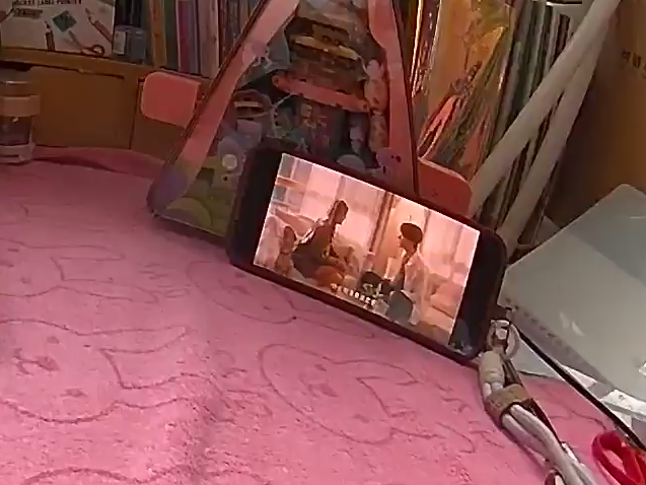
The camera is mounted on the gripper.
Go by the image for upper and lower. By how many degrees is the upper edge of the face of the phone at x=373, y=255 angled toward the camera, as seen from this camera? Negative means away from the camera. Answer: -7
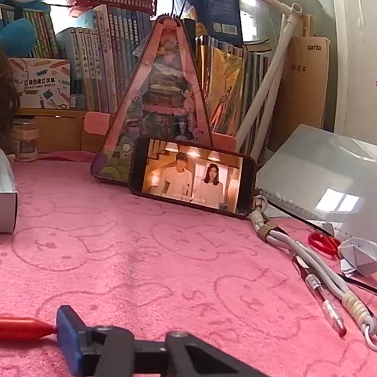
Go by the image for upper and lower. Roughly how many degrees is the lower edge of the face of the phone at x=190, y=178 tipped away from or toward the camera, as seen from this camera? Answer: 9° toward
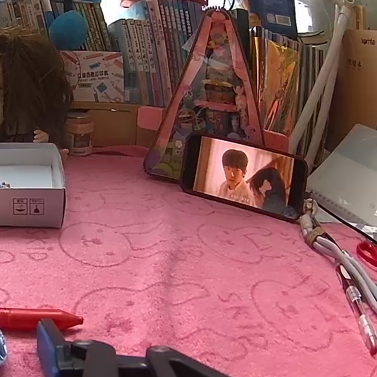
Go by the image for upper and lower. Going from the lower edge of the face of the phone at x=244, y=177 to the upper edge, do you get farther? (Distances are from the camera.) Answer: yes
